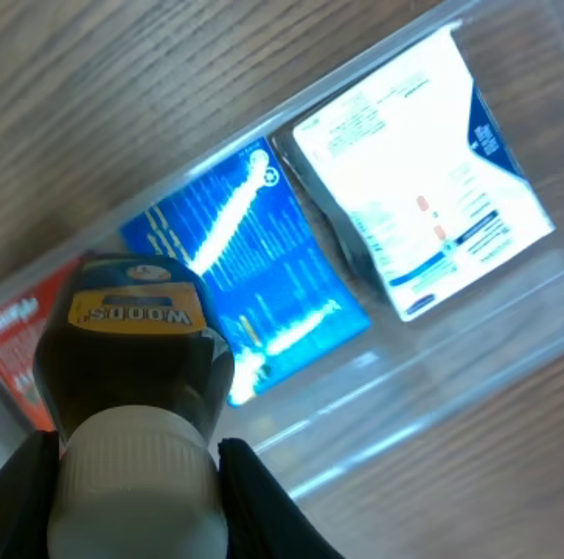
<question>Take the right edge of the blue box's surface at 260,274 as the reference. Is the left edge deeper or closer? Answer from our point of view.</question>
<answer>closer</answer>
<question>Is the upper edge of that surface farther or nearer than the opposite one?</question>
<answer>nearer</answer>
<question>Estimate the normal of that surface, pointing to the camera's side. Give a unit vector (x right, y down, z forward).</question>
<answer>(0.27, 0.20, -0.94)</answer>
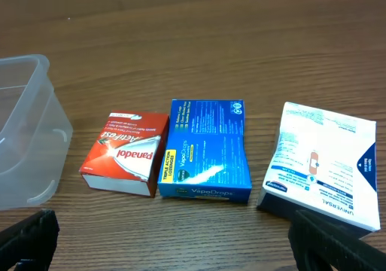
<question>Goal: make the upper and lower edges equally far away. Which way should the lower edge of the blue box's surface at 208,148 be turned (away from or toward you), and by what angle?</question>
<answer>turn it 36 deg away from me</answer>
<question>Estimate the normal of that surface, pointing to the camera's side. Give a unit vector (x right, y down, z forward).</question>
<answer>(-0.01, -0.63, -0.78)</answer>
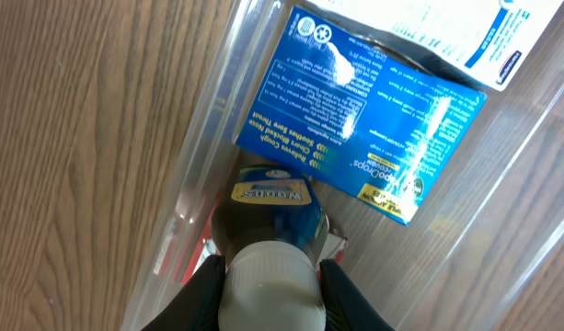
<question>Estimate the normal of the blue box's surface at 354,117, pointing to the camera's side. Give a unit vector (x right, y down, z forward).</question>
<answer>(-0.09, 0.24, -0.97)</answer>
